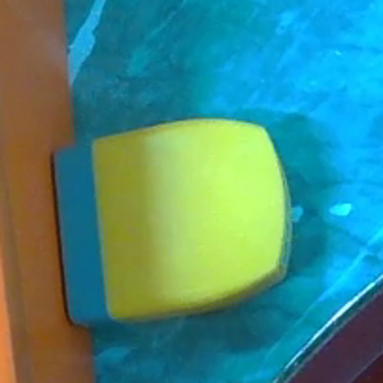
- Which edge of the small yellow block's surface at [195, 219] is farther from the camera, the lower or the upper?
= Upper.
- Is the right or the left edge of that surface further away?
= Left.
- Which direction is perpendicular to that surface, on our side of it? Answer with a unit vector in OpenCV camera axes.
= (-0.20, -0.21, -0.96)
